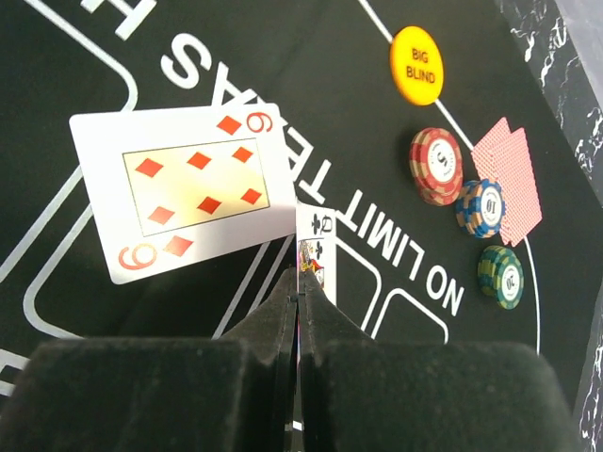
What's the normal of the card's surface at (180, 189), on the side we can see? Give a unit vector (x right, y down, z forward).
x=0.57, y=-0.01, z=-0.82
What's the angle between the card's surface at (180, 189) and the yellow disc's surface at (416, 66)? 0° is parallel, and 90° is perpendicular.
1°
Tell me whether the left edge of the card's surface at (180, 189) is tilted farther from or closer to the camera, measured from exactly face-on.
closer to the camera
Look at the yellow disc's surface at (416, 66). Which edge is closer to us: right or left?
the left edge
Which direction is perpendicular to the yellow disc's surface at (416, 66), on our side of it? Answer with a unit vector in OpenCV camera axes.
x=0.55, y=-0.02, z=-0.83
